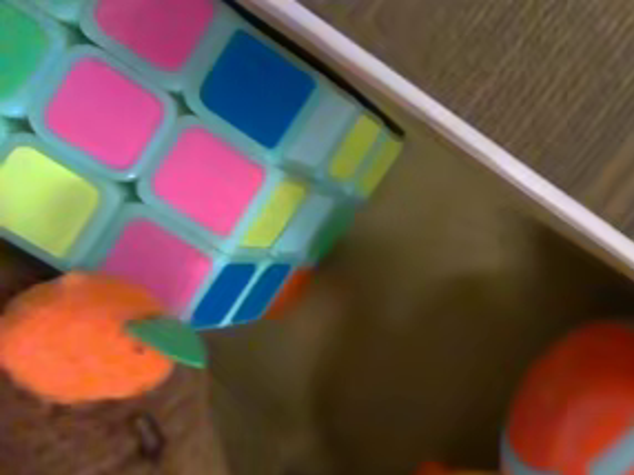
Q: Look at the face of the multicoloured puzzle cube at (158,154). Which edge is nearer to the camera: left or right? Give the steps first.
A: Normal (right, down, forward): [-0.33, -0.04, -0.94]
Result: Right
